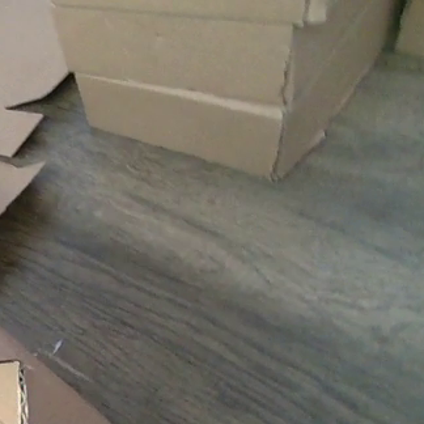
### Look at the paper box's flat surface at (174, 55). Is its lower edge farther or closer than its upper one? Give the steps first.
Normal (right, down, forward): (-0.43, 0.73, -0.53)
Result: farther

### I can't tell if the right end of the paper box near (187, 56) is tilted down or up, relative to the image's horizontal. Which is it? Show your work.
Ends: right (339, 79); left (51, 36)
Result: down

